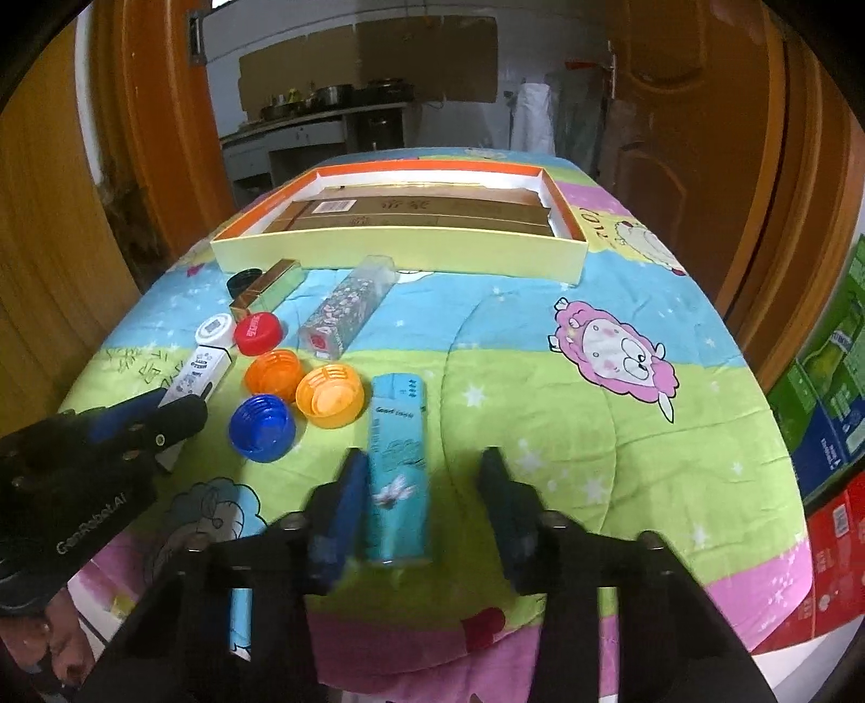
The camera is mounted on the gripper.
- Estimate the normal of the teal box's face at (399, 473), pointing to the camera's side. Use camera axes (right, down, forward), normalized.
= [0.11, -0.70, -0.70]
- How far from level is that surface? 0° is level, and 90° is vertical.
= 7 deg
